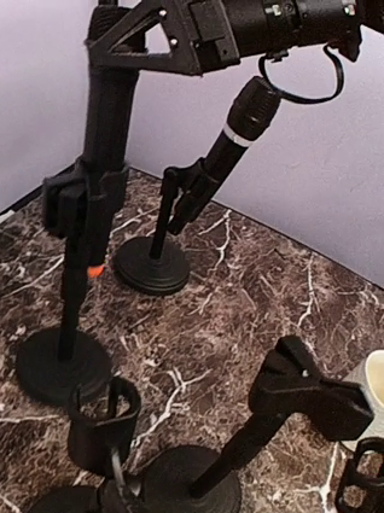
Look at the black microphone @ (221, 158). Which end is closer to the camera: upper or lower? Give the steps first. Ends: lower (171, 232); upper (269, 82)
Axis, upper to lower (right, down, forward): (-0.50, 0.58, 0.65)
Result: upper
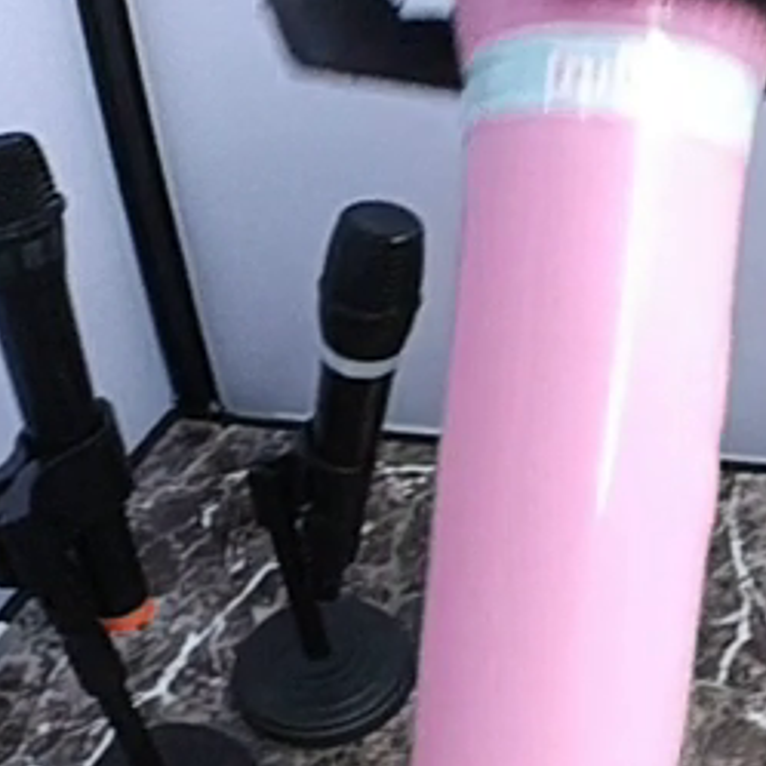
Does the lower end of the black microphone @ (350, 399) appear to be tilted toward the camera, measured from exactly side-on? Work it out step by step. Ends: lower (320, 598); upper (383, 201)
Axis, upper to lower (right, down, forward): (-0.14, 0.77, 0.62)
Result: no
